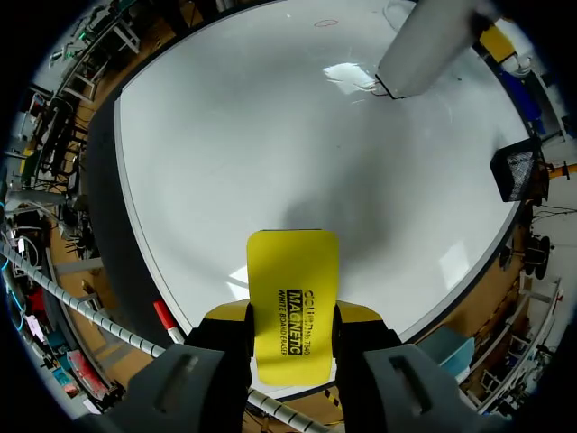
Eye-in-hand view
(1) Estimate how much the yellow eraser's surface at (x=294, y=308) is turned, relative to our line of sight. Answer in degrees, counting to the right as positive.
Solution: 0
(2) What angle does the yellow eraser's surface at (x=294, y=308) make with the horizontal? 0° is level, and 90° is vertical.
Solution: 5°.
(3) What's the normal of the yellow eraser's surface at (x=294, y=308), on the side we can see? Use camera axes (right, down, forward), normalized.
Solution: x=-0.03, y=-0.13, z=-0.99
